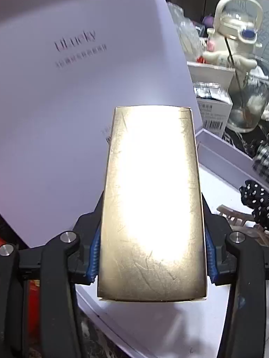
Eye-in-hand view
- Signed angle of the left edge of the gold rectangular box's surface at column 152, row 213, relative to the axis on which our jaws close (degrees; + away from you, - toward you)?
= 0
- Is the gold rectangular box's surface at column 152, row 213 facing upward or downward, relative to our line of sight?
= Up
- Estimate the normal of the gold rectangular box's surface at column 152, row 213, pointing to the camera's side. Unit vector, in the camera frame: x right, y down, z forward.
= [-0.05, -0.38, -0.92]
